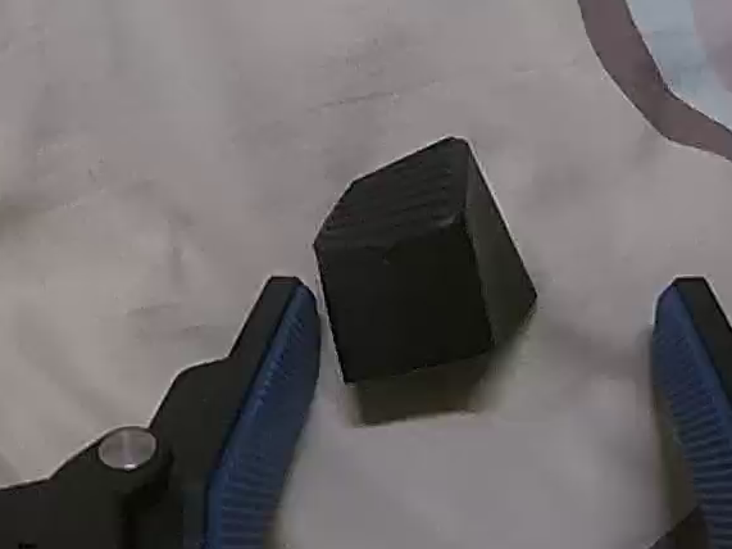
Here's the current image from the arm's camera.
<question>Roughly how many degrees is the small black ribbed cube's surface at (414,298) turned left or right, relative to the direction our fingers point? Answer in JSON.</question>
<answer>{"direction": "left", "degrees": 5}</answer>
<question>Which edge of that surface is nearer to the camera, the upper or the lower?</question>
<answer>Upper</answer>
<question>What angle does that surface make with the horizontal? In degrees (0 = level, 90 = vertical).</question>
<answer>37 degrees</answer>
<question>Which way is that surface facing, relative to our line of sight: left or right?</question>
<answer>Left</answer>
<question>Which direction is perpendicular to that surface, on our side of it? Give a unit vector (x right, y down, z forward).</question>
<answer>x=-0.21, y=0.26, z=-0.94</answer>
